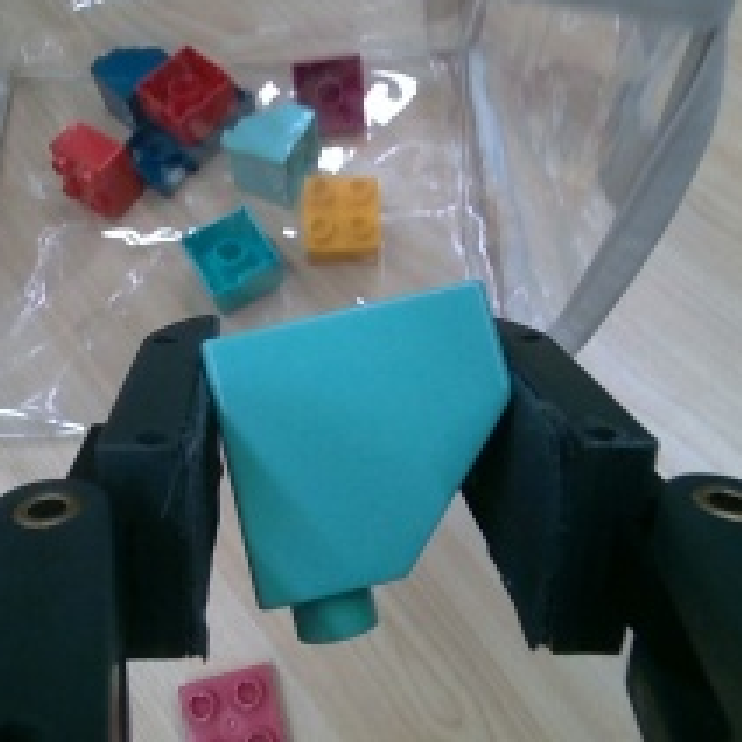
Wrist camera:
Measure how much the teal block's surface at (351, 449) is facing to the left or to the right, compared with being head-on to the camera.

5° right

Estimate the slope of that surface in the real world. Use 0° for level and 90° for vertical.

18°

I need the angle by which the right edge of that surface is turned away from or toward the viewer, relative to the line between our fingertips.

1° toward

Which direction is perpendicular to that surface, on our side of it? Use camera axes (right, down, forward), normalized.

(0.11, -0.07, -0.99)

